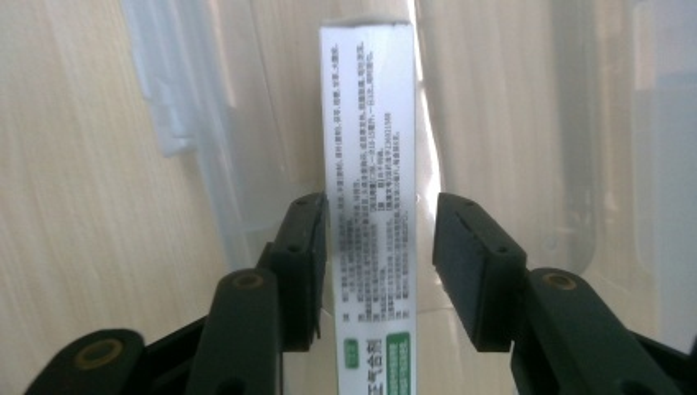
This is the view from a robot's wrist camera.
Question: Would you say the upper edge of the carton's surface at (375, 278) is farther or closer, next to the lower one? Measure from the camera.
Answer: Closer.

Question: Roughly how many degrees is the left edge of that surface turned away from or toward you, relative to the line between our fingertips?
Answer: 1° toward.

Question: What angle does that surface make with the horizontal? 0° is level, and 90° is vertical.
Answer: 5°.

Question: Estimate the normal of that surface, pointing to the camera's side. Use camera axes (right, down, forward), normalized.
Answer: x=0.02, y=0.14, z=-0.99

